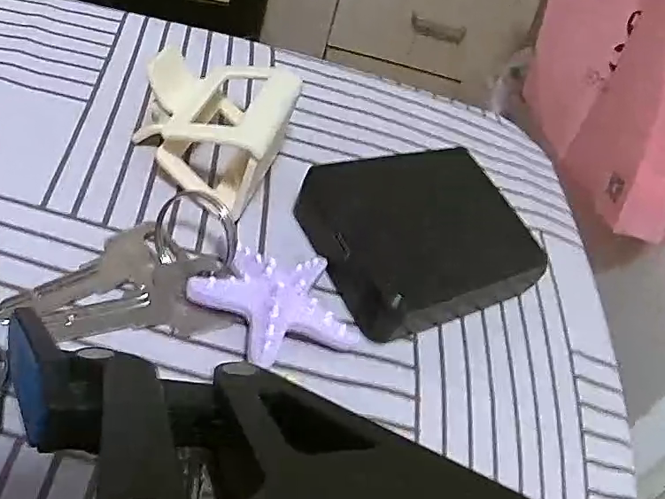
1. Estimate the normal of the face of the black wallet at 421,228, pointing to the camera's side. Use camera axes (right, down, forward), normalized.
x=0.39, y=-0.63, z=-0.67
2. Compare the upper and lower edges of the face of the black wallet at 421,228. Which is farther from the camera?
The upper edge.
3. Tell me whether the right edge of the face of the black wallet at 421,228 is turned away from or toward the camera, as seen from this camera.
Away from the camera.
